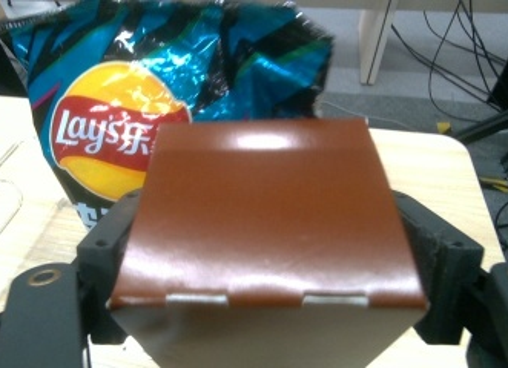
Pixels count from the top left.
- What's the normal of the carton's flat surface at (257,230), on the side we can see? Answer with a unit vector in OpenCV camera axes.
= x=0.01, y=-0.61, z=-0.79
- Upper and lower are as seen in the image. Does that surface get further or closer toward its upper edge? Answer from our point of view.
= Further
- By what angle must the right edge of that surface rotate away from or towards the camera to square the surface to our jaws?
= Turn it away from the camera by 3°
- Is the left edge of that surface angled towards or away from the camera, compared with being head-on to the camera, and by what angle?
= Towards the camera by 1°
